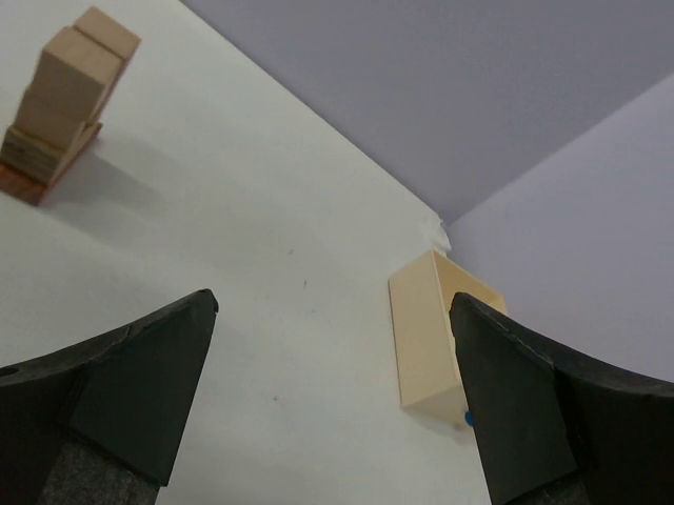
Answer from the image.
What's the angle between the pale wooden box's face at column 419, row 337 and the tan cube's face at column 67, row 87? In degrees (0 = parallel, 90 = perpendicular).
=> 89°
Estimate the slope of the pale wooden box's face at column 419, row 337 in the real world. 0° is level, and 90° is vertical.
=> 90°
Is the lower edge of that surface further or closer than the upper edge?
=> Closer
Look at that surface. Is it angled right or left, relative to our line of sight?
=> Left
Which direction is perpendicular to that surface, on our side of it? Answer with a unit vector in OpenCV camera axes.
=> [-0.76, -0.43, -0.49]
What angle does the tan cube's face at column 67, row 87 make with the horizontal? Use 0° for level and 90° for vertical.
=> 89°
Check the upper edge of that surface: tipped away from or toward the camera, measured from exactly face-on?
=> Toward the camera
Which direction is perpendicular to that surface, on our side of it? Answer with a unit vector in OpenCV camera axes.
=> [0.03, 0.74, -0.67]
